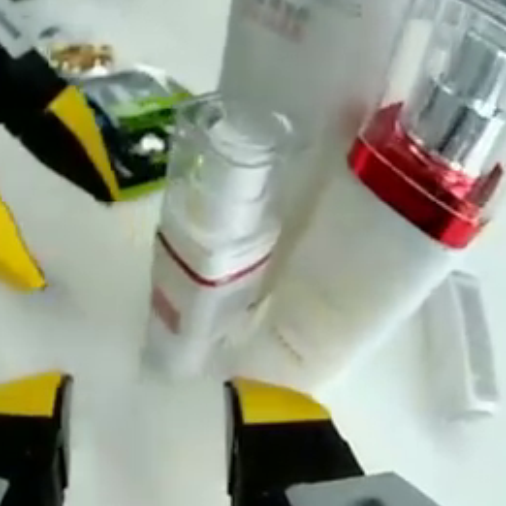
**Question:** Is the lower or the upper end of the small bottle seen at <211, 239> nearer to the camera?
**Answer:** the upper end

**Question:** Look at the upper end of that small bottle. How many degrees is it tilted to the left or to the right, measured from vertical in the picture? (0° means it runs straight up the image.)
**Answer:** to the right by 13 deg

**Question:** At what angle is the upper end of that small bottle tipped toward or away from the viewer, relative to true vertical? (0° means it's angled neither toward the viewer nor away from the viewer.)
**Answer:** away from the viewer by 8 deg

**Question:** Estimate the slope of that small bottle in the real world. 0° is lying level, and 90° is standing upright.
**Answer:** 81 deg

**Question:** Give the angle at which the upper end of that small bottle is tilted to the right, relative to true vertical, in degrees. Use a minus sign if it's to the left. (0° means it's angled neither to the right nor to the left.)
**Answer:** -2

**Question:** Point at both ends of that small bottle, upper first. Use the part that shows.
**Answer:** <239, 100> and <178, 376>

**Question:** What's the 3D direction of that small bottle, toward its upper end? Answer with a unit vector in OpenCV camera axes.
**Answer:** (0.23, -0.72, -0.65)

